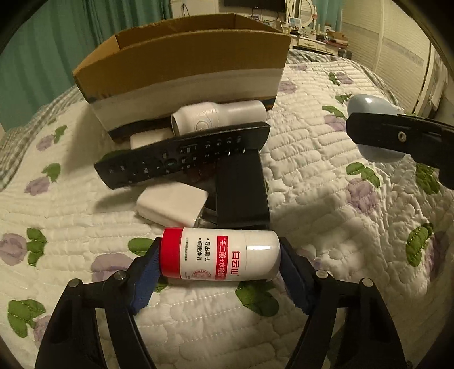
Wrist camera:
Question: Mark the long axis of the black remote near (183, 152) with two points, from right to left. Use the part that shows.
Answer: (271, 133) and (98, 181)

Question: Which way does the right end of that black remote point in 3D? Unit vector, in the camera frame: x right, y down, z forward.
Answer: (0.93, -0.27, 0.23)

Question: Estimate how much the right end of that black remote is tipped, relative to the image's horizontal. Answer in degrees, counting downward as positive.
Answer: -16

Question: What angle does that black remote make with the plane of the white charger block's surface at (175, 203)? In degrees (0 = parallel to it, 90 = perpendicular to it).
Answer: 10 degrees

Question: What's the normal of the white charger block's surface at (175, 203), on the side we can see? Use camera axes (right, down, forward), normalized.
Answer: (0.16, -0.67, -0.73)

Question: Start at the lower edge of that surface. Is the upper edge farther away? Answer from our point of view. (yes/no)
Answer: Yes

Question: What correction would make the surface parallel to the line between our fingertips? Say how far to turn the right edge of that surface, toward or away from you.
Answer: Turn it 7 degrees toward me

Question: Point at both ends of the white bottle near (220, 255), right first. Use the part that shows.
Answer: (280, 255) and (159, 251)

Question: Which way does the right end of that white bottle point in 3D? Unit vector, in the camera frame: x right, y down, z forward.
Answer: (0.99, 0.06, 0.09)

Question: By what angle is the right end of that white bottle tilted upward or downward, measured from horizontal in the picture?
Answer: 2 degrees down

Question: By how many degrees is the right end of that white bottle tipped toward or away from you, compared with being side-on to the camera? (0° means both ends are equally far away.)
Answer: 5 degrees away

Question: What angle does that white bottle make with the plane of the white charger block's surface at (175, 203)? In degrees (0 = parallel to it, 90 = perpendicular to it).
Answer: 3 degrees

